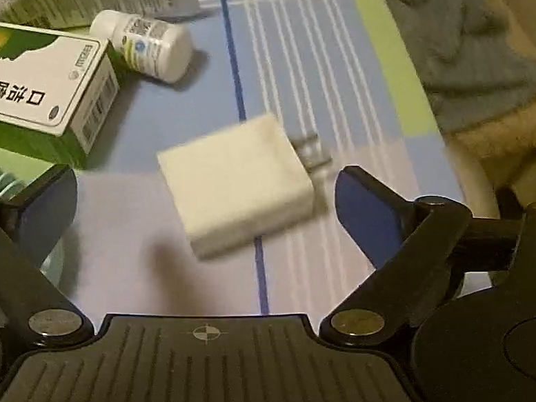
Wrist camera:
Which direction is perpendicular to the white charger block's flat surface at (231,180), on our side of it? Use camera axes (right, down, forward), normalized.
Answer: x=0.03, y=-0.35, z=-0.94
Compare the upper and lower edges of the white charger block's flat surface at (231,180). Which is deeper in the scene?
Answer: upper
